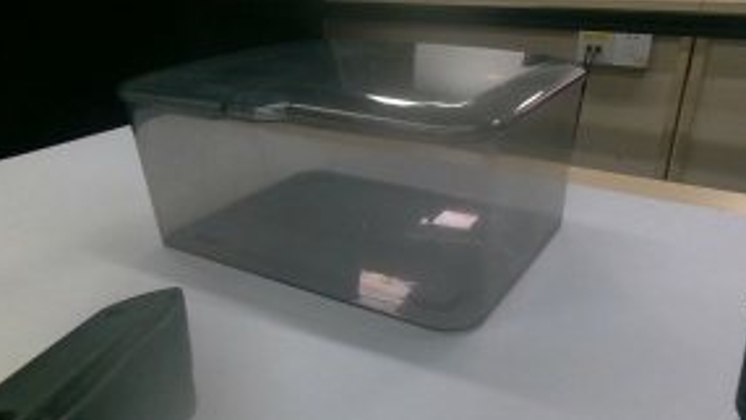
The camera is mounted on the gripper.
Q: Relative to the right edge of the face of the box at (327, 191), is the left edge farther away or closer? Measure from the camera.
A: farther away
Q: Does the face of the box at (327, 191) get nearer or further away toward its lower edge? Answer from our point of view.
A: further away
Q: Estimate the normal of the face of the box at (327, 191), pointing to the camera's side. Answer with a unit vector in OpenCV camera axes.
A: x=-0.55, y=0.36, z=-0.76
